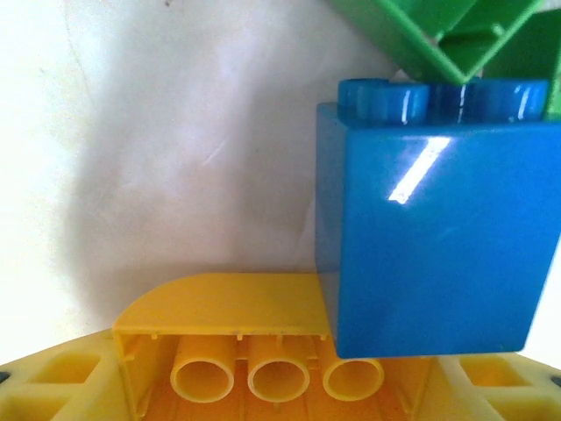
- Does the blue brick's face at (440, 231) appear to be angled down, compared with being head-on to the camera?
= yep
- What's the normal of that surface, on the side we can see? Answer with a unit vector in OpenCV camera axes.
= [0.01, 0.37, -0.93]
